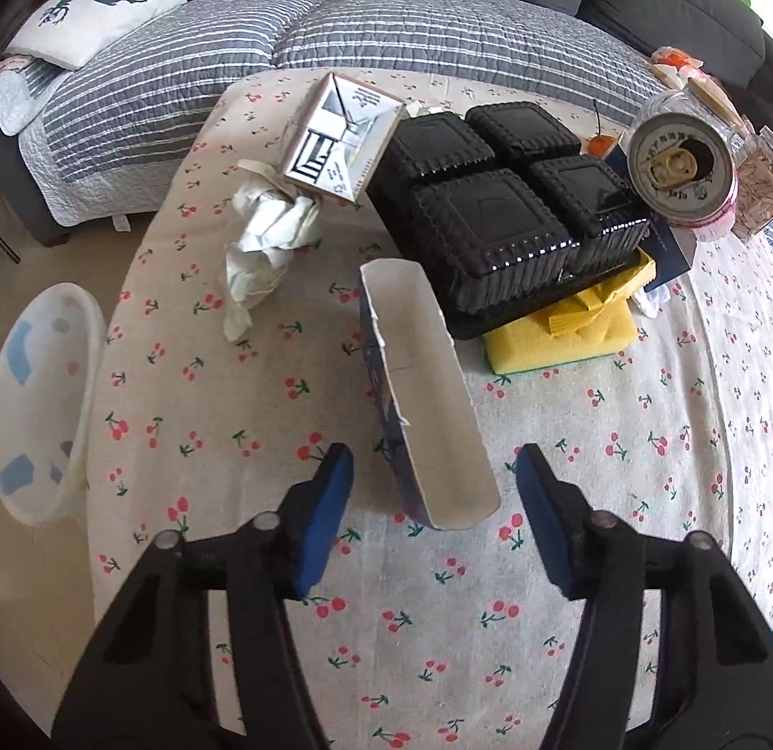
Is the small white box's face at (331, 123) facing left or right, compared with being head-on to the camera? right
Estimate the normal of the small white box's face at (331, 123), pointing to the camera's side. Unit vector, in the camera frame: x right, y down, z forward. (0.33, 0.61, -0.72)
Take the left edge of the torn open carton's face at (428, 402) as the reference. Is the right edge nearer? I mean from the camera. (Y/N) N
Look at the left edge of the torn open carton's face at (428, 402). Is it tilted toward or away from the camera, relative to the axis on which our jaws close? toward
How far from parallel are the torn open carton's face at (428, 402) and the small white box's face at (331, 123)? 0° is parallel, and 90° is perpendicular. 60°
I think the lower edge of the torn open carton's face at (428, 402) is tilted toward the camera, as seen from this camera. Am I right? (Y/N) Y
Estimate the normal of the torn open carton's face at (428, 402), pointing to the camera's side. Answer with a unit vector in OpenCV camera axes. (0.10, -0.34, -0.94)
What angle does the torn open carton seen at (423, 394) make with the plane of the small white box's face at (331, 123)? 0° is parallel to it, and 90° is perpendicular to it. 59°
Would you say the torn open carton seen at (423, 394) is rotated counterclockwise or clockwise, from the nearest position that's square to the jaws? counterclockwise
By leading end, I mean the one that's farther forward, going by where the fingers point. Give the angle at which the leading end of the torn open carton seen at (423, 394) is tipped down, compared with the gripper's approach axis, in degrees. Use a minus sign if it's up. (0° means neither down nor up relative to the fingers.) -56
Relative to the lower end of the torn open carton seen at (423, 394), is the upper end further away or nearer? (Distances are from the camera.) further away
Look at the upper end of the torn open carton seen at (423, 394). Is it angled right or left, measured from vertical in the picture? left
